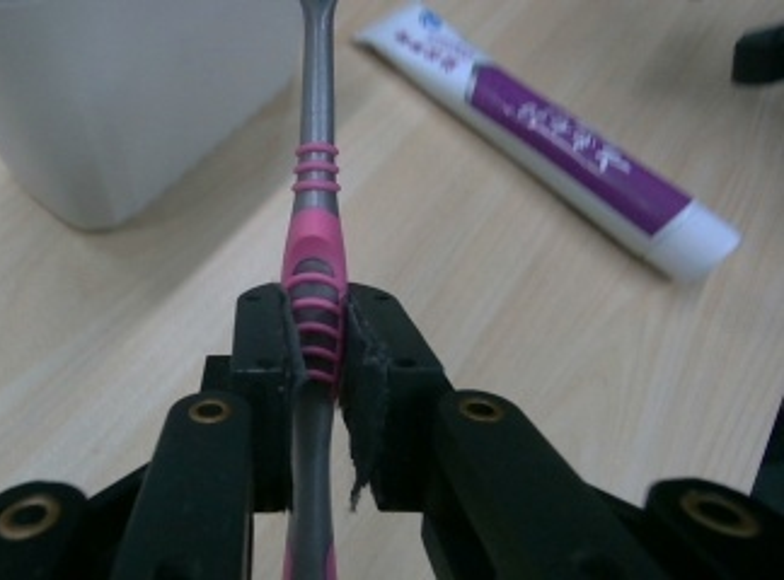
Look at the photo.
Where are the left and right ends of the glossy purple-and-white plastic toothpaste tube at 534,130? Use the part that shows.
372,13 and 717,265

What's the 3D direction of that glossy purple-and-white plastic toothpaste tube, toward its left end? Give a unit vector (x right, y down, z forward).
x=-0.69, y=-0.69, z=0.22

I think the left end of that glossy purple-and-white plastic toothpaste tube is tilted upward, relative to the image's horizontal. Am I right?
yes

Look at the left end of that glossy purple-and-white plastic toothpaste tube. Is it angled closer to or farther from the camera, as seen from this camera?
farther

